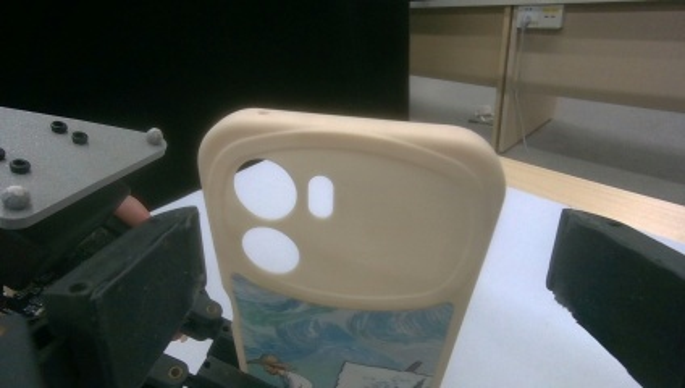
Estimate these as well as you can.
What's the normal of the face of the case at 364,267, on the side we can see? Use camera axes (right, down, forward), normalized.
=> [-0.17, 0.48, -0.86]
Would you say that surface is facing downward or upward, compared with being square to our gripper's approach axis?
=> downward
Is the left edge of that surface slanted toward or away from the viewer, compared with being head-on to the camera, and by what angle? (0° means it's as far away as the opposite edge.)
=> 9 deg away from the viewer
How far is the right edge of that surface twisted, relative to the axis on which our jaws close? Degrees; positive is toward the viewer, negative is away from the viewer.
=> 10
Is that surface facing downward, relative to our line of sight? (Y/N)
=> Y
